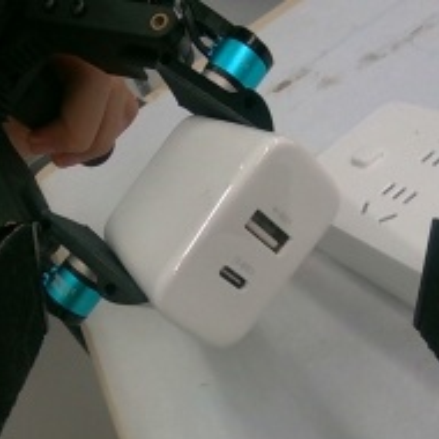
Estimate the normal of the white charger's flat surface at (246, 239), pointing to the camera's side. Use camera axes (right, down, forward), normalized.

[0.31, 0.22, -0.92]

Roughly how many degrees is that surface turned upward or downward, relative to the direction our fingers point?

downward by 2°

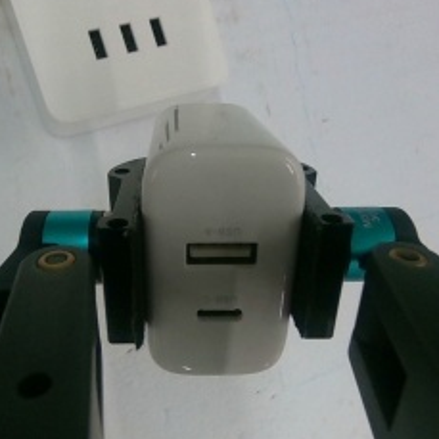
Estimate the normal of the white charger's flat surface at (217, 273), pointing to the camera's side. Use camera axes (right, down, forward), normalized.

[0.10, 0.38, -0.92]

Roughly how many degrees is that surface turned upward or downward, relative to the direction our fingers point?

downward by 4°

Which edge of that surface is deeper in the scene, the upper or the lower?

the lower edge

